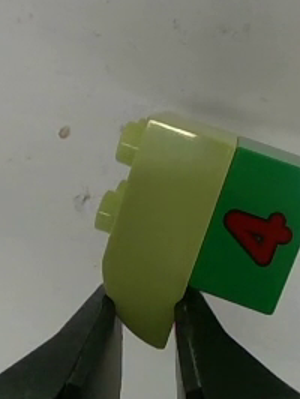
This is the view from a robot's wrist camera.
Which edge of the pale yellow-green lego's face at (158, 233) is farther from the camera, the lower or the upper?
lower
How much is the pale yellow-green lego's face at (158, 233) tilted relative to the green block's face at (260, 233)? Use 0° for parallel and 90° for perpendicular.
1 degree
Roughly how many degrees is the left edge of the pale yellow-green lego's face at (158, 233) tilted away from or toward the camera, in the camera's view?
away by 7 degrees
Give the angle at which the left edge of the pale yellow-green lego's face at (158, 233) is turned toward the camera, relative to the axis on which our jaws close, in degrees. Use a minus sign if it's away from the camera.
-6
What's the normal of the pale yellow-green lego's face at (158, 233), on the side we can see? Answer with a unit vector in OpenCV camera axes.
(-0.13, 0.31, -0.94)
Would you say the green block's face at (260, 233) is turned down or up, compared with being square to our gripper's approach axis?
up
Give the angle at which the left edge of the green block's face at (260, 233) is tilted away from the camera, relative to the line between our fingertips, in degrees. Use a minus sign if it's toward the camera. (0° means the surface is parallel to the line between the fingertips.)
4
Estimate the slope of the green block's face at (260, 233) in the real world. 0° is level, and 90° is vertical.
17 degrees
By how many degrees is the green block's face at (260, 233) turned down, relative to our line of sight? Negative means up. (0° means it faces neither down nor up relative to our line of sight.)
21
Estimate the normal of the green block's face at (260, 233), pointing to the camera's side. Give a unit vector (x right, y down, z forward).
(-0.11, 0.30, -0.95)
